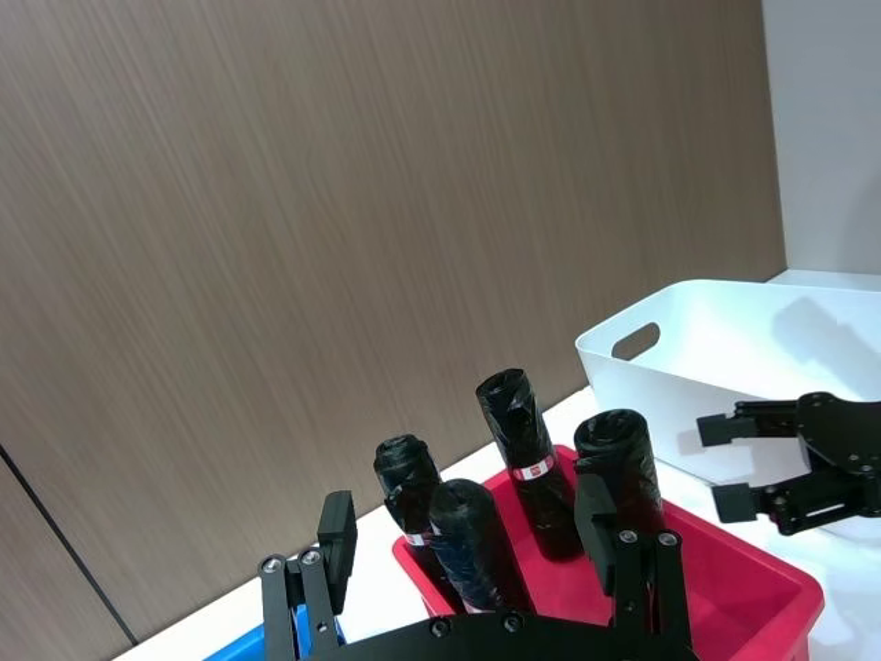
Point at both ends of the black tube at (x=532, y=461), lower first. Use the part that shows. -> (x=568, y=559) and (x=500, y=372)
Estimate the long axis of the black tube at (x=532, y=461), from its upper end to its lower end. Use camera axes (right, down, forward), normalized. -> [0.35, 0.91, 0.21]
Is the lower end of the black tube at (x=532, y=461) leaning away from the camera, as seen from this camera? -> yep
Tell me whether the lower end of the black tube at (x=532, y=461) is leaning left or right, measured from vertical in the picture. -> right
